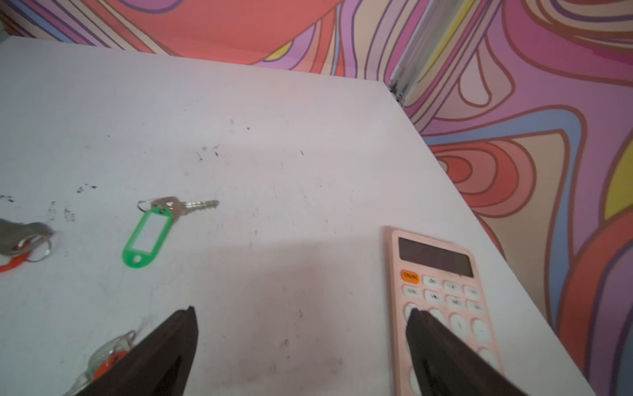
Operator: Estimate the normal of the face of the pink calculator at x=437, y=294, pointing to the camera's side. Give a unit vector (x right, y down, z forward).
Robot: (0.27, -0.50, -0.82)
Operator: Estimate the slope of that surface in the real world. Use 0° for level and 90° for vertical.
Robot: 5 degrees
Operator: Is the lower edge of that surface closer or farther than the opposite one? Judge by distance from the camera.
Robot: closer
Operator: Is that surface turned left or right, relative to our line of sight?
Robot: right
